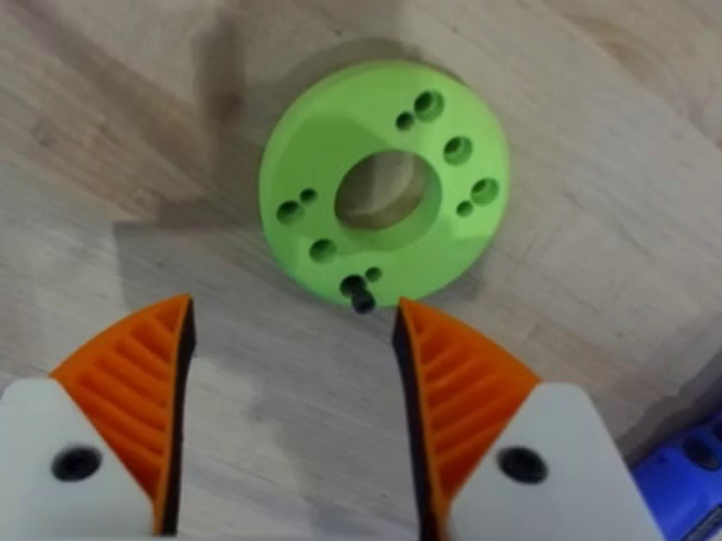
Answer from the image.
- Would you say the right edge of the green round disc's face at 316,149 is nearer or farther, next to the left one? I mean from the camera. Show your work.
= Normal (right, down, forward): (0.19, 0.47, -0.86)
Result: farther
